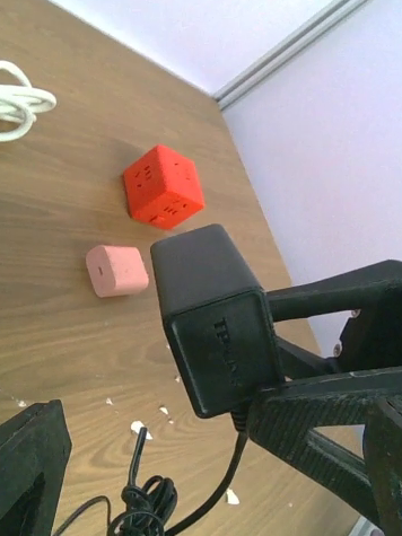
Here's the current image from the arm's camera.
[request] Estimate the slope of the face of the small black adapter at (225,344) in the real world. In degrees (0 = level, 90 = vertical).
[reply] 65°
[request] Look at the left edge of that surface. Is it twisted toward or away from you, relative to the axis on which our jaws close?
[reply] toward
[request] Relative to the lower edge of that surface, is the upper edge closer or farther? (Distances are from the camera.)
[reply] closer
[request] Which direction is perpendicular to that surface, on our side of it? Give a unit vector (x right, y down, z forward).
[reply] (0.15, 0.38, -0.91)
